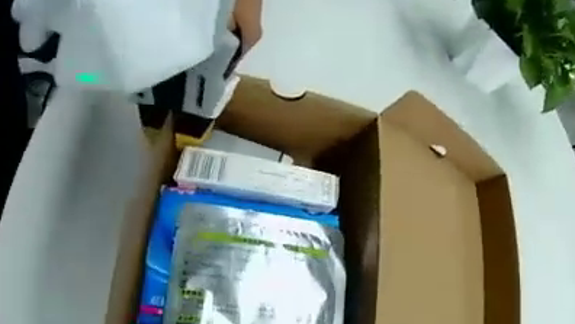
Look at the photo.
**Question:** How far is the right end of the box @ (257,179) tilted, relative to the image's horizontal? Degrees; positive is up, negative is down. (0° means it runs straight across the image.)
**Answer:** -12

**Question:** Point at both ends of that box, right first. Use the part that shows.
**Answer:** (338,198) and (176,164)

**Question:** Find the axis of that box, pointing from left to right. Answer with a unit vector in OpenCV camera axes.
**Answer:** [0.95, 0.24, 0.20]

